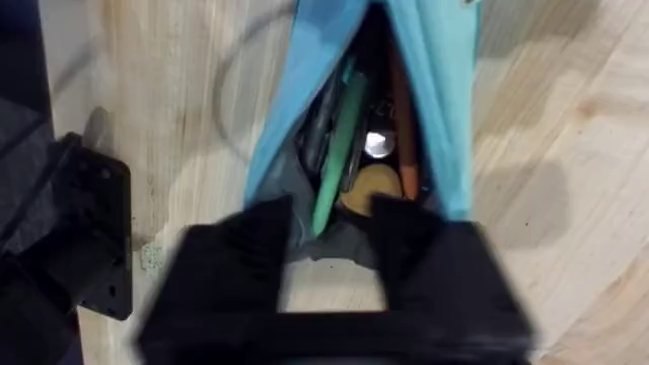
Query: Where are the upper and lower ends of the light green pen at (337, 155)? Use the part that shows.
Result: (360, 72) and (316, 235)
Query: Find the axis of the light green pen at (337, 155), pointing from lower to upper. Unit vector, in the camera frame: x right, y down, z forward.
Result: [0.21, -0.82, -0.53]
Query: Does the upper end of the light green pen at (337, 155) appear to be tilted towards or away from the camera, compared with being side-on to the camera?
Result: Towards the camera
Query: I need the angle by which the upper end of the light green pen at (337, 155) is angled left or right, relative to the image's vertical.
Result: Right by 15°
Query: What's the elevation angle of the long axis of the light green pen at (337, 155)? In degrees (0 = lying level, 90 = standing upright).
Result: 1°
